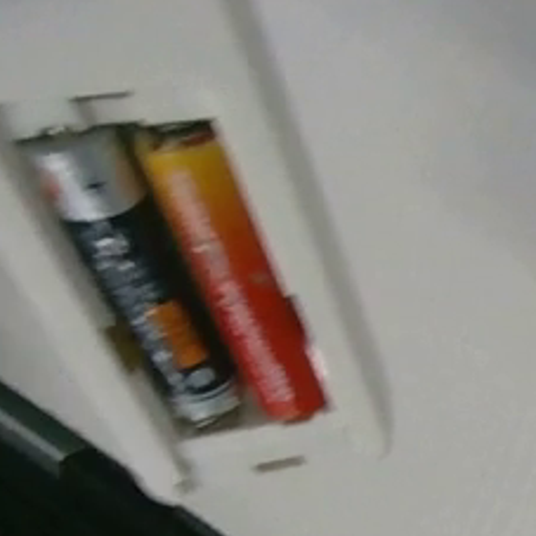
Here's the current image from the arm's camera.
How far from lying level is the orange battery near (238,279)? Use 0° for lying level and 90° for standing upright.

15 degrees

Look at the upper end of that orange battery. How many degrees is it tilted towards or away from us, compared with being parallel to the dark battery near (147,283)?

away from us by 1 degree

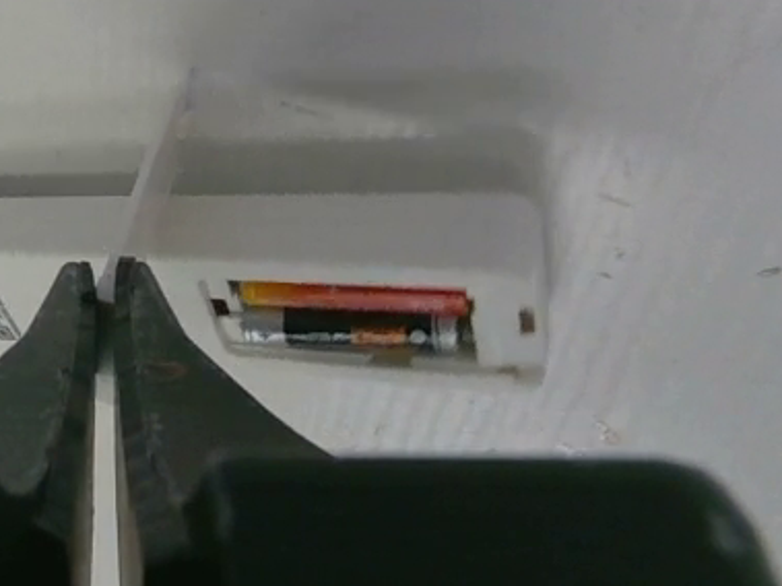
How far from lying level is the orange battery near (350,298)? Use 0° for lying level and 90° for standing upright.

4 degrees

